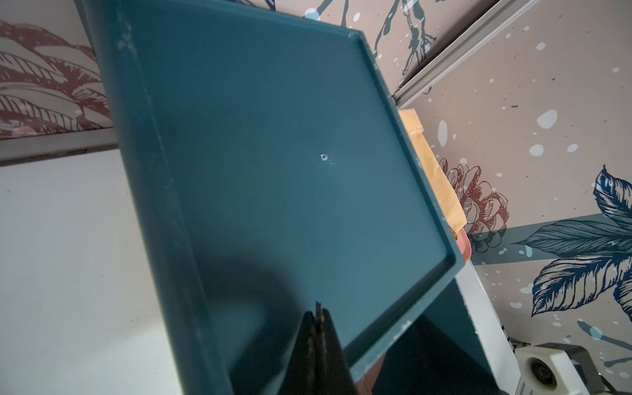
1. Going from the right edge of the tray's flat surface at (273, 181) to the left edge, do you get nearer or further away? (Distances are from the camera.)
nearer
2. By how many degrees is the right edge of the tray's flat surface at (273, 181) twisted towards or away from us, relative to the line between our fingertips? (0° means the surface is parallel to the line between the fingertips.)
away by 31 degrees
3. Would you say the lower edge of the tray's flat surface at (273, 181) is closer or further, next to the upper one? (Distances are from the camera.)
closer
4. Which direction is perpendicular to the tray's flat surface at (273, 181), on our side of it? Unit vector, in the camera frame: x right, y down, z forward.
x=0.52, y=-0.29, z=-0.80
